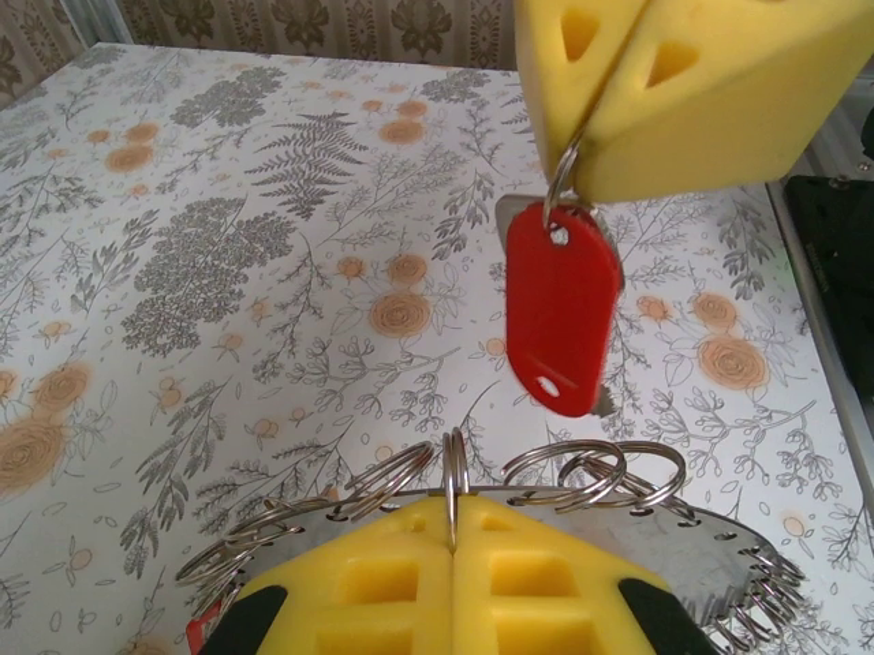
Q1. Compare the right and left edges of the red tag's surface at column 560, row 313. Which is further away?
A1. Left

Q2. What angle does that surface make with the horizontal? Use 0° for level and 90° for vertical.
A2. 88°

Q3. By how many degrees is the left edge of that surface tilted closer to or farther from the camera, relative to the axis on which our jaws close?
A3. 41° farther

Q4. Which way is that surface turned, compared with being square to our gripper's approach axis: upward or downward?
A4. Down

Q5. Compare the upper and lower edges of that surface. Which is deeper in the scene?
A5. Lower

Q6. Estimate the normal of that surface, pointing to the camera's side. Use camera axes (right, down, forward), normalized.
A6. (-0.66, 0.56, -0.50)

